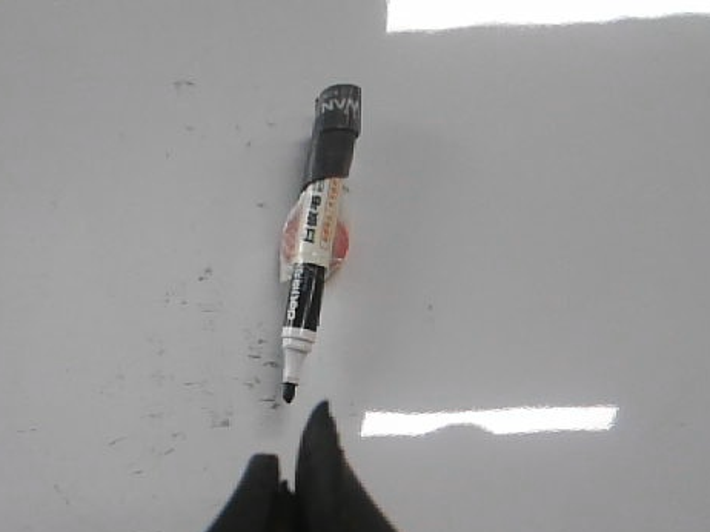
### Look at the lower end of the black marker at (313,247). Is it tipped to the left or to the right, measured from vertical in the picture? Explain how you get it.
Ends: lower (285,401); upper (343,83)
Result: to the left

